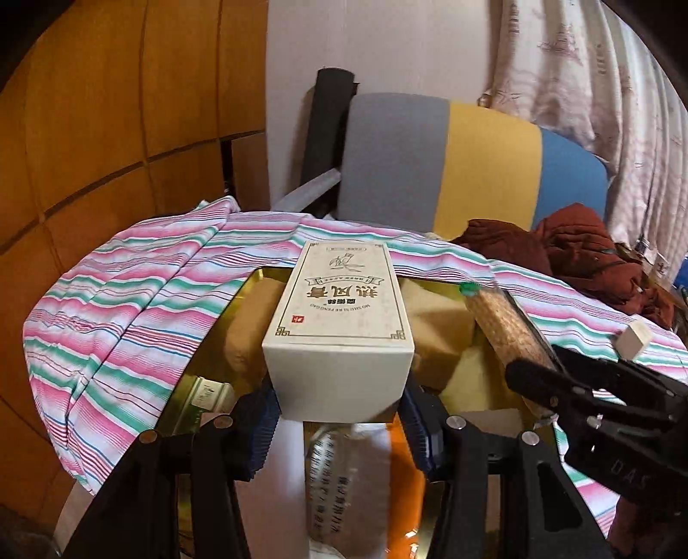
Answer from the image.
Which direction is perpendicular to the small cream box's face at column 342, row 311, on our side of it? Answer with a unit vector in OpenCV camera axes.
(-0.01, -0.86, -0.52)
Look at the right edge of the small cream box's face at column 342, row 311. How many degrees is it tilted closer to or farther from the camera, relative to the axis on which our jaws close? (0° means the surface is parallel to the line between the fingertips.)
2 degrees closer.
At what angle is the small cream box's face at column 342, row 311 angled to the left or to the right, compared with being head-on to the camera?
1 degree left.
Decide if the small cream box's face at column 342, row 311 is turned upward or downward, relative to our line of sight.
Up.
